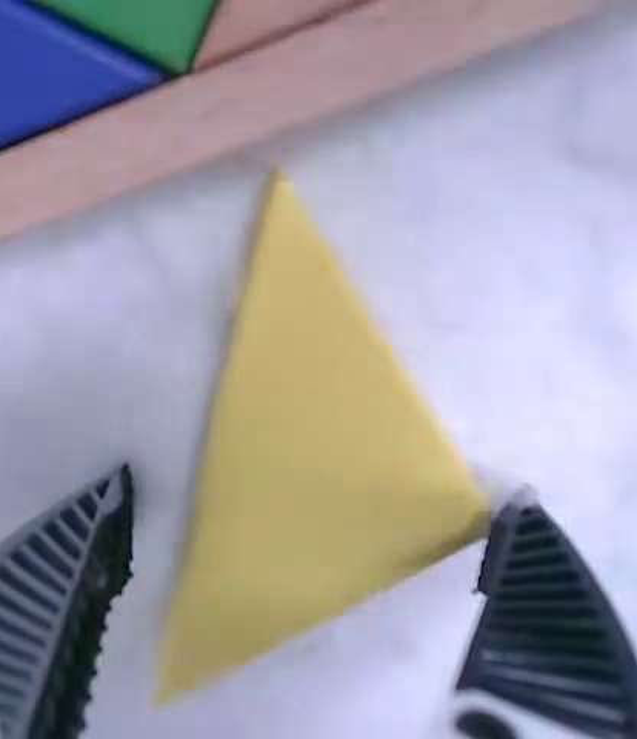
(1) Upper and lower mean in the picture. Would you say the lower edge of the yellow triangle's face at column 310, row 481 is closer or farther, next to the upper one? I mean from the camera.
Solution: farther
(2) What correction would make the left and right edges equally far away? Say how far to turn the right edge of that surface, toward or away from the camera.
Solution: turn it toward the camera by 9 degrees
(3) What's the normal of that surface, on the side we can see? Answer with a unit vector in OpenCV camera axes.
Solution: [0.15, 0.43, -0.89]
